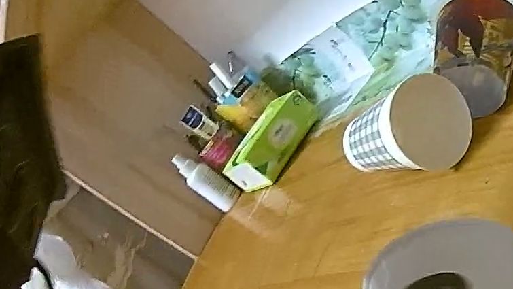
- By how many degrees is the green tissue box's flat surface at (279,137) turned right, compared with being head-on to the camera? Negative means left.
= 27
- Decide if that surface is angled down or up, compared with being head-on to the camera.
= up
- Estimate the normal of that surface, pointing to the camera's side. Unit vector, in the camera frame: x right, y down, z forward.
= (0.40, -0.20, -0.90)
